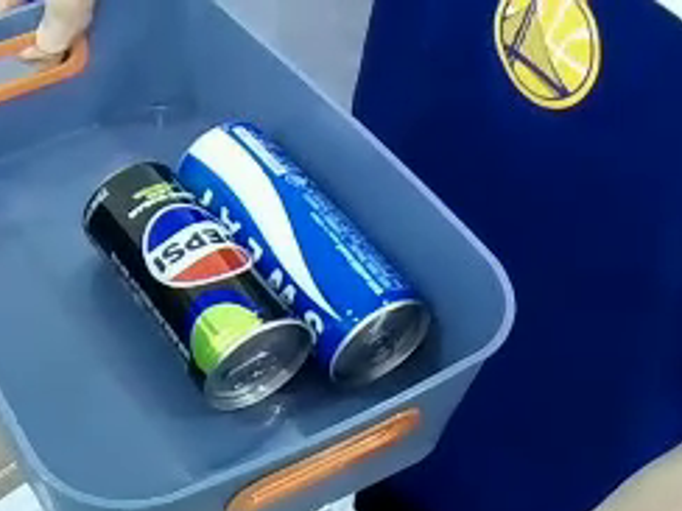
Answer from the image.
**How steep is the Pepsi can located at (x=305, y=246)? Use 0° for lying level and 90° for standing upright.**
3 degrees.

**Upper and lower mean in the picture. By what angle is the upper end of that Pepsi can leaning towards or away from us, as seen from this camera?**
29 degrees away.

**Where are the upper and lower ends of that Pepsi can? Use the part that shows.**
(x=204, y=133) and (x=400, y=364)

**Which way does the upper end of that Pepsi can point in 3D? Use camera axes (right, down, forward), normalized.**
[-0.57, -0.69, 0.45]

